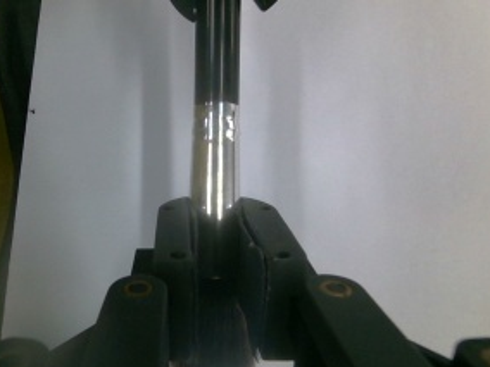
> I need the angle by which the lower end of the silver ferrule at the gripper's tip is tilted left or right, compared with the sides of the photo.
2 deg left
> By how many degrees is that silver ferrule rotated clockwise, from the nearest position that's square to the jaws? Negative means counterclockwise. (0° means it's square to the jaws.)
1
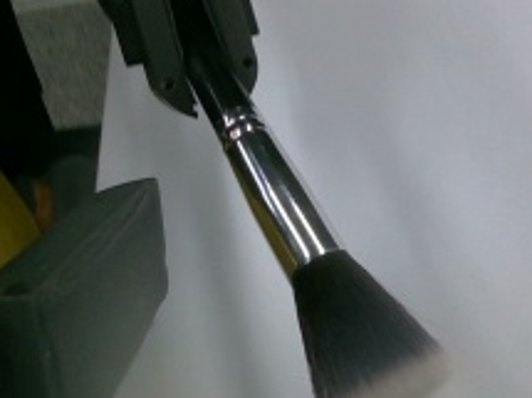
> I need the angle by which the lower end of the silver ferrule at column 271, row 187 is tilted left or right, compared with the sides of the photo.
28 deg right
